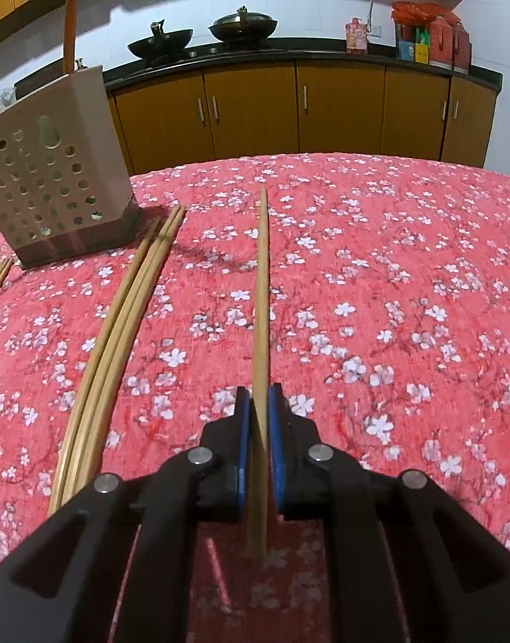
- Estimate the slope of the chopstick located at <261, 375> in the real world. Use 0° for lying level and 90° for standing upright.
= 2 deg
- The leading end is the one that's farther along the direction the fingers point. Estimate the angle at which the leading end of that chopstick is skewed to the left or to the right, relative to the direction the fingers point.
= 1 deg right
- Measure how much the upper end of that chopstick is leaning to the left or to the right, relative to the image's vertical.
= 1 deg right
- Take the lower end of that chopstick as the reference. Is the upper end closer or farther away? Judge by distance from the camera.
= farther away
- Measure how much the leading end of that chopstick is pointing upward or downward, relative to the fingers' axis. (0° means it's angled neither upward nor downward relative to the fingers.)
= 33 deg up
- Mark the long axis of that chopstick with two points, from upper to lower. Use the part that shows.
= <263, 187> and <258, 561>
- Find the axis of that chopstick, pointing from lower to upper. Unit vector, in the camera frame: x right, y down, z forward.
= (0.02, -0.74, 0.67)
